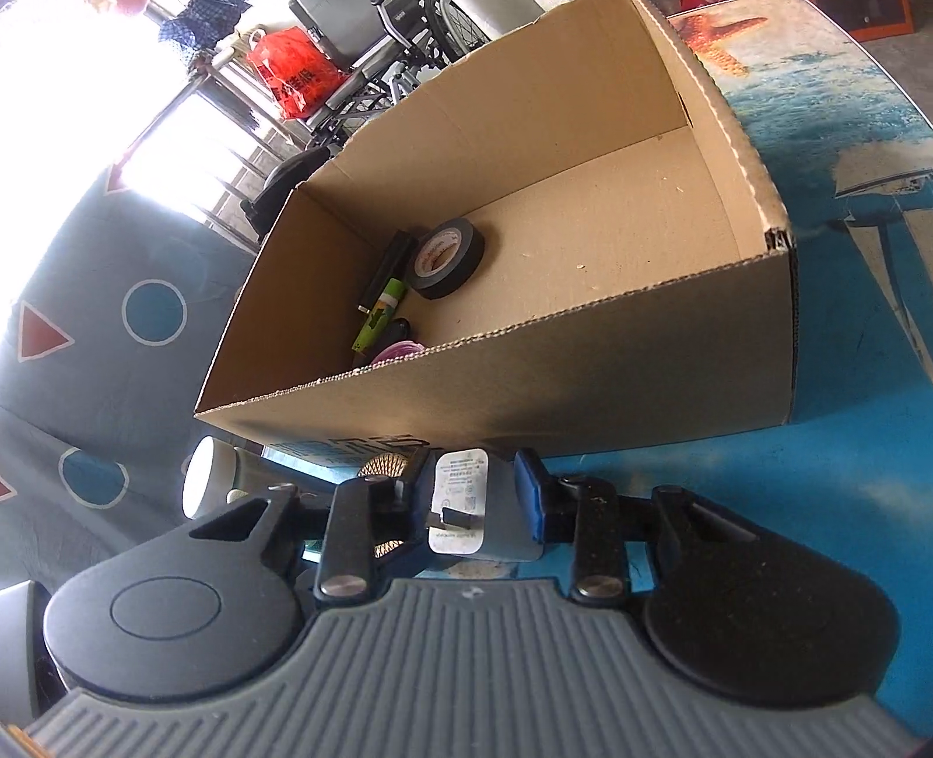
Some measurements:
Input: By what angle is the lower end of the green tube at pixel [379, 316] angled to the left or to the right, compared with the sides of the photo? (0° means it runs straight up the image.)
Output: Left by 31°.
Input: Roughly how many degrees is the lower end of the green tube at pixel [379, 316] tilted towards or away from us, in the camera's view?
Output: Towards by 9°.
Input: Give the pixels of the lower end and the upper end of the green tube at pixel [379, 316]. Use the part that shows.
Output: [357, 353] and [401, 279]
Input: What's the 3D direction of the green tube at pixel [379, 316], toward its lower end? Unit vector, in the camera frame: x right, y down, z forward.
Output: (-0.47, 0.87, -0.13)
